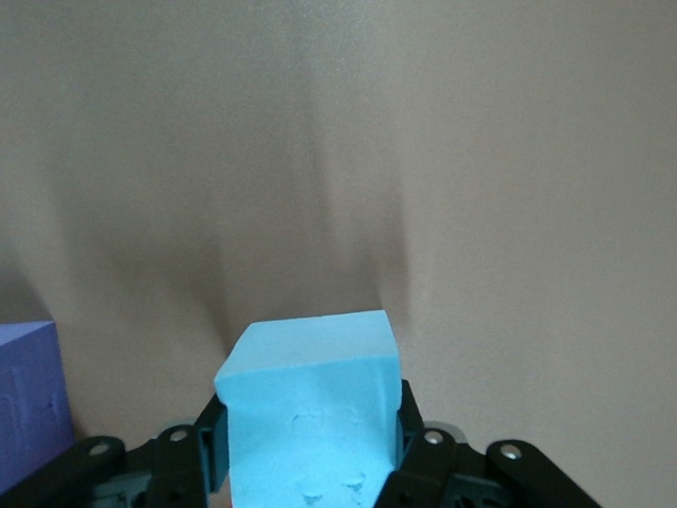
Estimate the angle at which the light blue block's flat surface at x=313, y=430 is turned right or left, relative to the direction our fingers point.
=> 1° right
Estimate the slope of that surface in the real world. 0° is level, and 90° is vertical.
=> 5°
